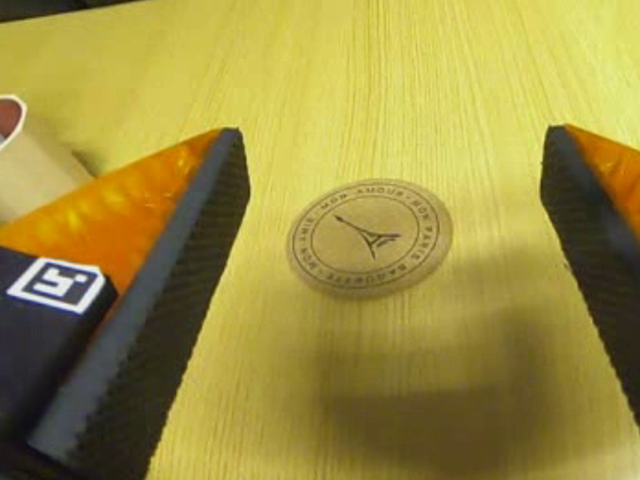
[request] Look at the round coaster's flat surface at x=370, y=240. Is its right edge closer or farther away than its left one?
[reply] Closer.
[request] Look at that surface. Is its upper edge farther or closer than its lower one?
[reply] Farther.
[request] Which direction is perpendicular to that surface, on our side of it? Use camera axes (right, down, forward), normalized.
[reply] [-0.31, -0.46, -0.83]
